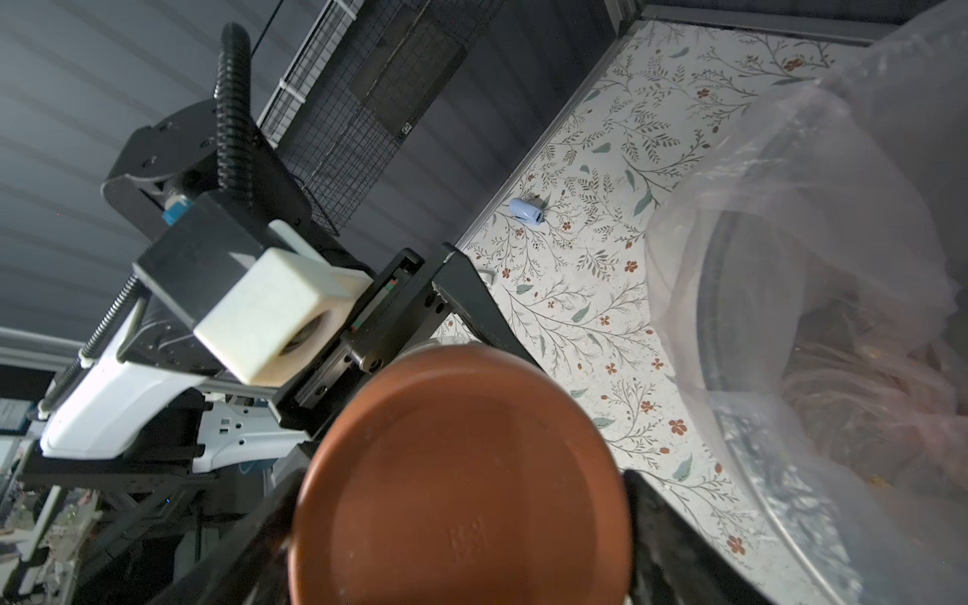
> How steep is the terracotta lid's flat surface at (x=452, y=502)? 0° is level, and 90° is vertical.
46 deg
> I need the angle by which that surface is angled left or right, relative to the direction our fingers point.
4 deg right
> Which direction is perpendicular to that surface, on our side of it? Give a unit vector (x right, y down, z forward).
(0.09, 0.00, -1.00)
